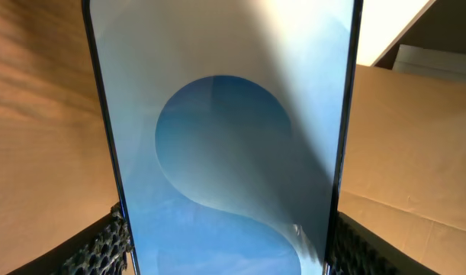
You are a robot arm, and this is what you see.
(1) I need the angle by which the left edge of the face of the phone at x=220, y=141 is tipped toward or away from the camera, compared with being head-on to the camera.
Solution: Away by 5°
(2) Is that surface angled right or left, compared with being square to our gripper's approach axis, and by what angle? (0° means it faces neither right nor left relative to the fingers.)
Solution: Left by 3°
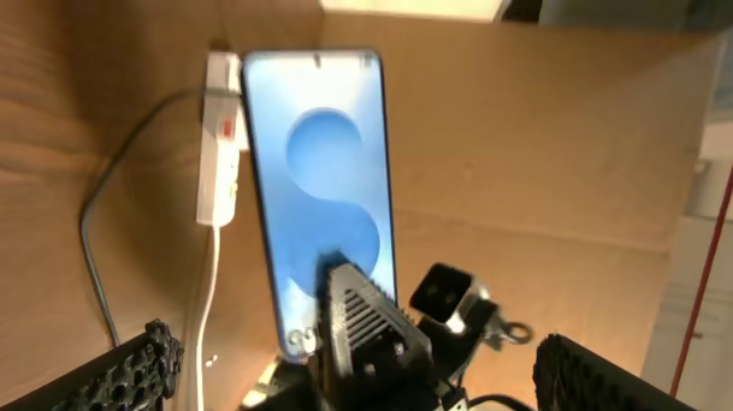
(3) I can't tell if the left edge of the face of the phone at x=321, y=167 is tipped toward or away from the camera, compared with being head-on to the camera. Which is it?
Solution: Toward
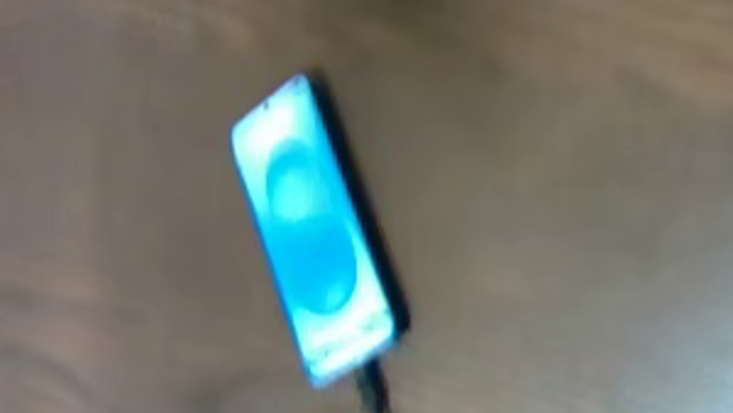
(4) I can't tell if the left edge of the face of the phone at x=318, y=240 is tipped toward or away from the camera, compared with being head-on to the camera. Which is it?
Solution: Away
